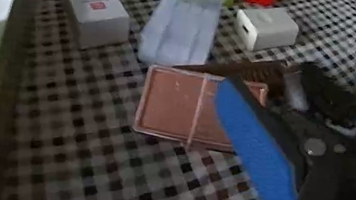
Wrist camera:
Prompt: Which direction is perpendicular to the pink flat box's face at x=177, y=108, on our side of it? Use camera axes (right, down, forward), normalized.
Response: [-0.06, -0.19, -0.98]

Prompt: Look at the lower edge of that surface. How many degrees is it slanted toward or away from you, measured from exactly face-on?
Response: Toward me by 10 deg

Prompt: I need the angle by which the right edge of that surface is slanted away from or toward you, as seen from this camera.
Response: Toward me by 4 deg

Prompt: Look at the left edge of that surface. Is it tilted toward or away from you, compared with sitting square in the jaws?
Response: Away from me

